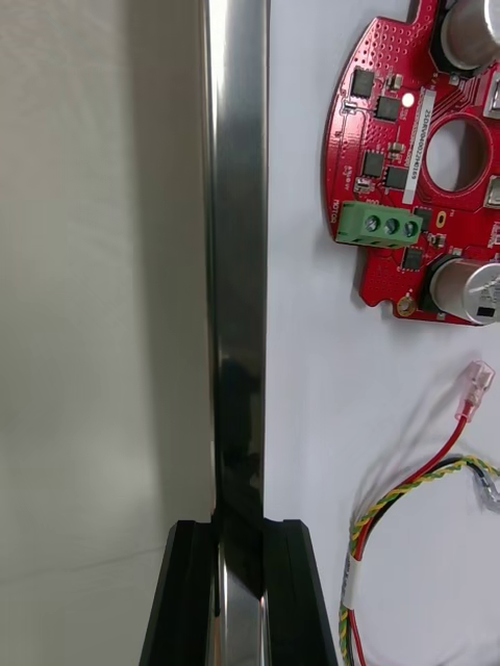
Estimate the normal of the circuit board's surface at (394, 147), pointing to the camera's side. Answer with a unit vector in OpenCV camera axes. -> [0.30, 0.27, -0.92]
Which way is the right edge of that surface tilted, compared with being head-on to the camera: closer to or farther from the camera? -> farther
